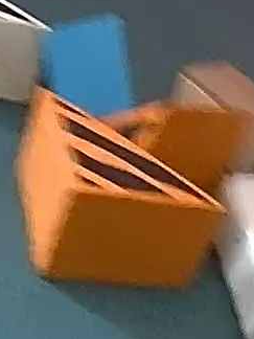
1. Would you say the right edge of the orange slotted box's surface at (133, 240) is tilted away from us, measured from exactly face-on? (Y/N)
Y
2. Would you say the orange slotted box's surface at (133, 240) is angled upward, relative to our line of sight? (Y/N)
N
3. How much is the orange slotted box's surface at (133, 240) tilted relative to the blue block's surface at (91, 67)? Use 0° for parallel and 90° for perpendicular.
53°
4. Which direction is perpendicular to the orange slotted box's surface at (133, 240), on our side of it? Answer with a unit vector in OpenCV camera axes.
[0.22, 0.60, -0.77]
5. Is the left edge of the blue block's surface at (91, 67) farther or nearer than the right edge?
farther
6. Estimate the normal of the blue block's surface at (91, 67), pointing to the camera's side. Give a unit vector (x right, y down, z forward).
[-0.46, 0.03, -0.89]
